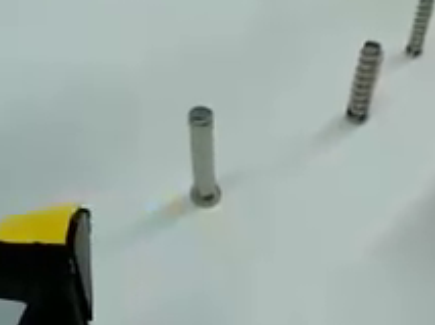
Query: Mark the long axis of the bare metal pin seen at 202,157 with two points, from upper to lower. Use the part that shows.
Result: 200,107 and 206,207
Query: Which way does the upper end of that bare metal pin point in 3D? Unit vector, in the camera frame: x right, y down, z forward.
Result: (-0.01, -0.69, -0.73)
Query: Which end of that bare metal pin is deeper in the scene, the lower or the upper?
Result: The lower end
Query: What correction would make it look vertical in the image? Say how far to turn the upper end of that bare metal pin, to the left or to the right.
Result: Turn it 4° to the right
